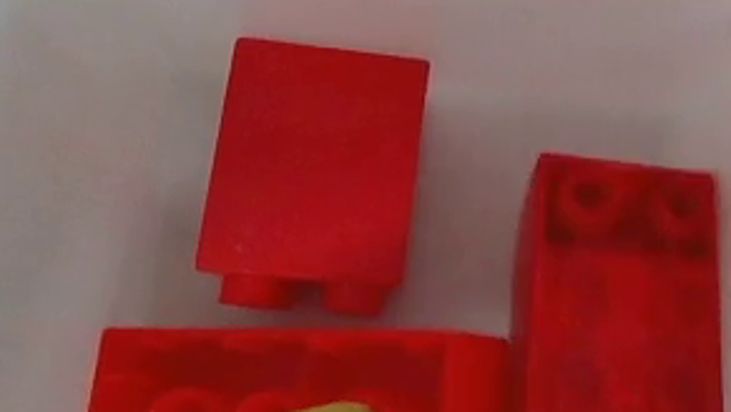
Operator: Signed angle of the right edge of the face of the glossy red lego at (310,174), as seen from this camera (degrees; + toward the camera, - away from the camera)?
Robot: 5
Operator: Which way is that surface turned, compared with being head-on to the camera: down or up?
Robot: Up.
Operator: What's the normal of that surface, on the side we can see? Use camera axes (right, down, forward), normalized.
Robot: (-0.03, -0.13, -0.99)
